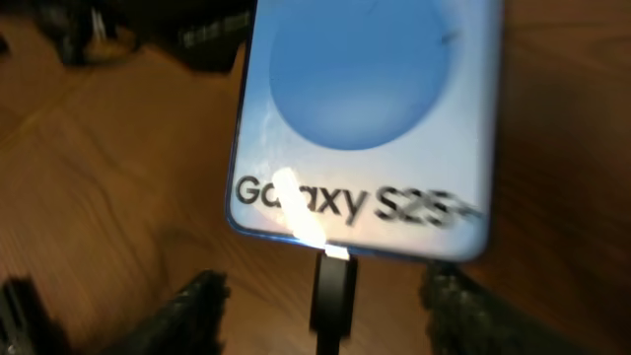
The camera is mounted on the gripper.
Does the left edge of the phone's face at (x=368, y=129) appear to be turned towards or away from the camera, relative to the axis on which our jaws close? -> Away from the camera.
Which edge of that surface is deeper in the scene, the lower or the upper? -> The upper edge.
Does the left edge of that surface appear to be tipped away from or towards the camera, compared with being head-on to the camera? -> Away from the camera.
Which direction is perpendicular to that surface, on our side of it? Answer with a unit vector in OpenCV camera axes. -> [-0.29, -0.15, -0.94]
